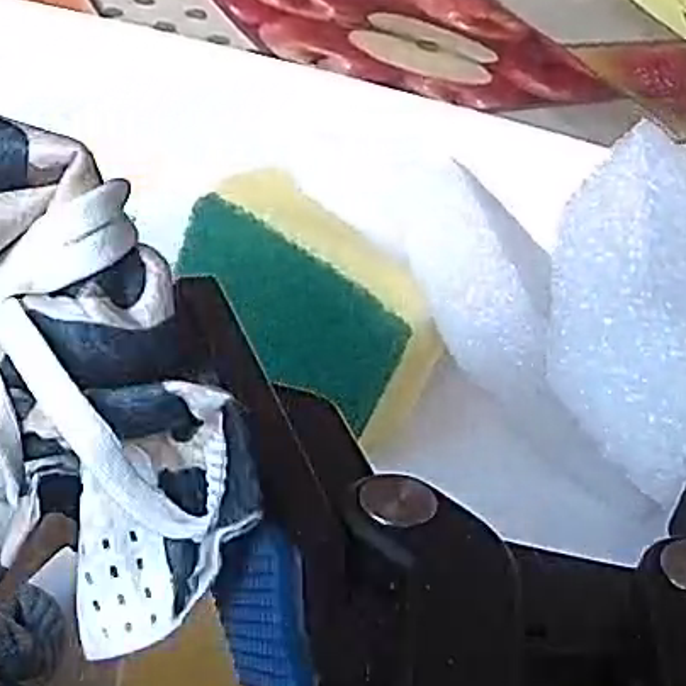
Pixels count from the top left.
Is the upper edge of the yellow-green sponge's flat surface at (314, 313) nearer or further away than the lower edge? nearer
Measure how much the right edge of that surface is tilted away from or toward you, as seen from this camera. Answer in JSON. {"direction": "toward", "degrees": 37}
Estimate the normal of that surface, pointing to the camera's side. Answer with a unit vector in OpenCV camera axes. x=-0.56, y=0.27, z=-0.78
